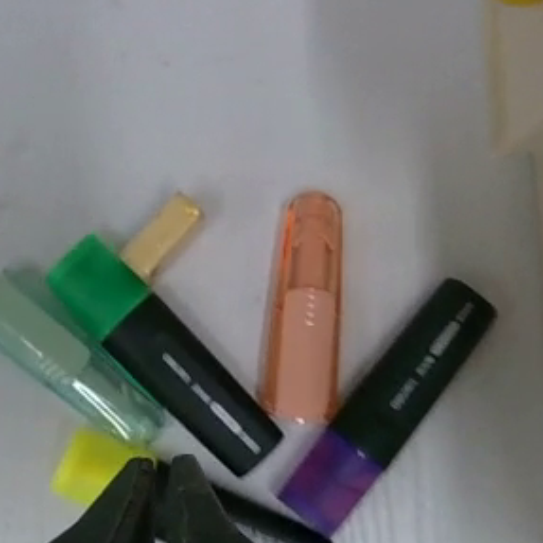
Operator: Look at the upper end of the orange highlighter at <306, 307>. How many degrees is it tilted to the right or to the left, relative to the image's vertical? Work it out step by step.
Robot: Ends: upper <313, 191>; lower <298, 420>
Result: to the right by 4°
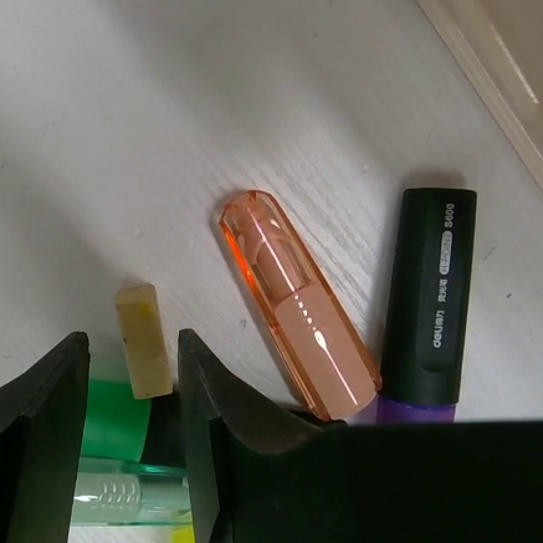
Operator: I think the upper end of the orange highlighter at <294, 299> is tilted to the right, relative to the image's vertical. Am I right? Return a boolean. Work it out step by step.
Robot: Ends: upper <235, 196>; lower <357, 411>
Result: false
